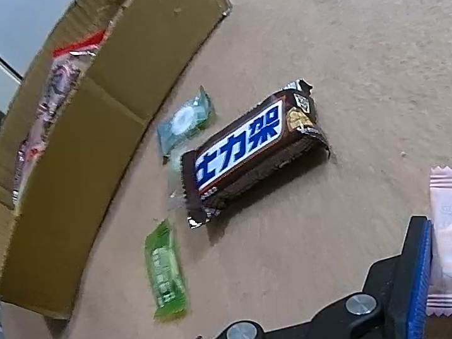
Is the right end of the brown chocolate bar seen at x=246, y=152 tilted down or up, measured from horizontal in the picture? Up
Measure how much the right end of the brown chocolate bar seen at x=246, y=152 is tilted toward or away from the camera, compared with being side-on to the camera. Toward by 26 degrees
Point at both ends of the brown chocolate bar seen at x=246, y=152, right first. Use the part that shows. x=323, y=103 and x=173, y=204
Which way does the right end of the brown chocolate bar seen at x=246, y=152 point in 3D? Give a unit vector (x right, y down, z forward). (0.74, -0.48, -0.47)
